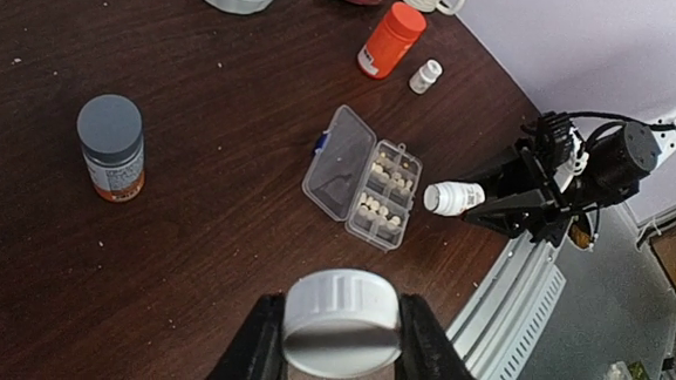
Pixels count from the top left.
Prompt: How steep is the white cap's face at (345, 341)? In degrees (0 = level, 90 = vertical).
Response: 60 degrees

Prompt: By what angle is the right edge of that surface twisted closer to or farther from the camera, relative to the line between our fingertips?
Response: Farther by 1 degree

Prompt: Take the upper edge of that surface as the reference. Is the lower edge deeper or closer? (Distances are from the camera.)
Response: Deeper

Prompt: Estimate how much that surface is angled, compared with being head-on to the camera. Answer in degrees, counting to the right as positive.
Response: 2

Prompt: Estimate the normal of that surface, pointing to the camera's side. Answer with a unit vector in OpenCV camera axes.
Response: [0.01, 0.55, -0.84]

